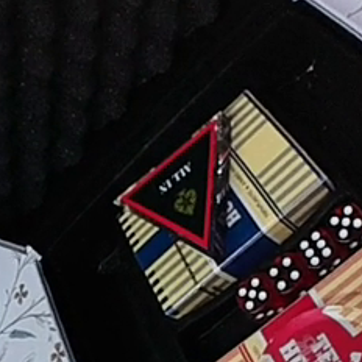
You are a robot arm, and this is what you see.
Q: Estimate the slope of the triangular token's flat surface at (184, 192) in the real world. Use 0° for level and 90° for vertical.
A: 2°
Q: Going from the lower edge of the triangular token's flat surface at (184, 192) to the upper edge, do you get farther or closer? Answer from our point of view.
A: farther
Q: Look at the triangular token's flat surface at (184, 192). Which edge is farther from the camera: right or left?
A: left
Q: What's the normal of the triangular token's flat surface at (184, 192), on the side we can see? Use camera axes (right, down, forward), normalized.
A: (-0.57, -0.38, -0.73)
